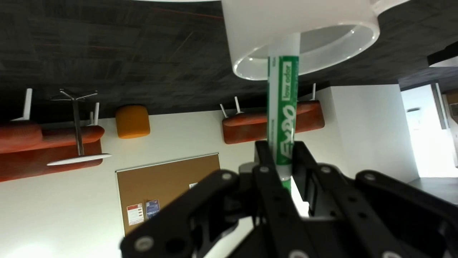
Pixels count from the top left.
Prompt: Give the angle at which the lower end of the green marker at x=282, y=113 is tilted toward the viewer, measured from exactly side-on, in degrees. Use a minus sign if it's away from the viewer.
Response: -17

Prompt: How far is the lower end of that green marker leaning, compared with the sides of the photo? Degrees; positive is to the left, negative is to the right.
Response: 1

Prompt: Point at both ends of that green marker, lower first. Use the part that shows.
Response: x=281, y=190 and x=284, y=34

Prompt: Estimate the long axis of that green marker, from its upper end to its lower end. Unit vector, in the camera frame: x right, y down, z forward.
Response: (0.05, 0.95, 0.32)

